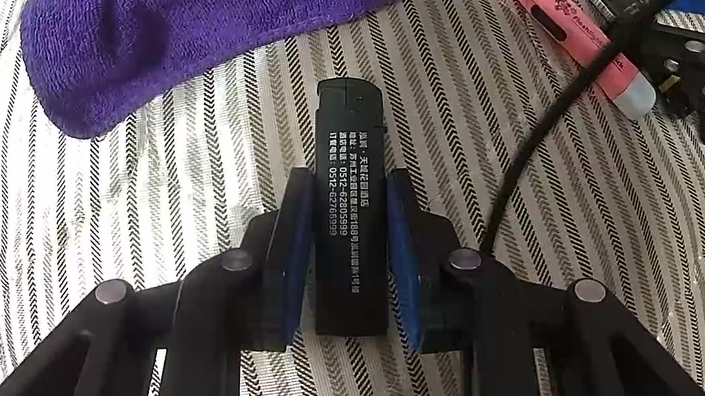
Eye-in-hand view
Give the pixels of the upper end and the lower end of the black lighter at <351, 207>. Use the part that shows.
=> <349, 78> and <353, 335>
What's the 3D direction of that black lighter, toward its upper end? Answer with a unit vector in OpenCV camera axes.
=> x=-0.01, y=-0.98, z=0.18
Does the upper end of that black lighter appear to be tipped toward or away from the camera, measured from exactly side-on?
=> Away.
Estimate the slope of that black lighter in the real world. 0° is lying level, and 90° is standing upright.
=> 1 degree.
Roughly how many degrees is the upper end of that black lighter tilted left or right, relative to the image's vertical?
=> Left by 1 degree.
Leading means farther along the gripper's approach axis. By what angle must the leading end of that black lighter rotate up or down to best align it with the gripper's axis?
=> Turn it down by 47 degrees.
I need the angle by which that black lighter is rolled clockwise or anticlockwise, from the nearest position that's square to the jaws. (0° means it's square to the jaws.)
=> Anticlockwise by 1 degree.
